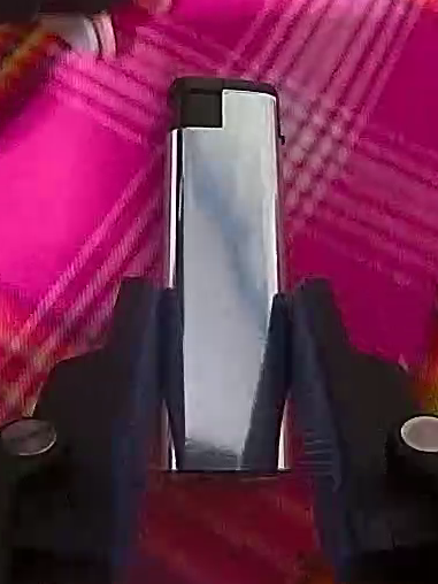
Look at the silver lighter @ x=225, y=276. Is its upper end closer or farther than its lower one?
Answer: Farther.
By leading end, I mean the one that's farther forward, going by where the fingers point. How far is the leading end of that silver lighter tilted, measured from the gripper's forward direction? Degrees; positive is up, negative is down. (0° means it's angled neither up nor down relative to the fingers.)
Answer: 45
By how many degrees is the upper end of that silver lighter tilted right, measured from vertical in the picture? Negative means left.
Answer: -1
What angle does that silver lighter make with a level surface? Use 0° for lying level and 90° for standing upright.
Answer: 1 degree.
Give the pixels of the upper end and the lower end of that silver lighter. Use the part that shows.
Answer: x=221, y=77 and x=229, y=474
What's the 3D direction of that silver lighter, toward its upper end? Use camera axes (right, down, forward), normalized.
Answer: [-0.01, -0.96, 0.29]
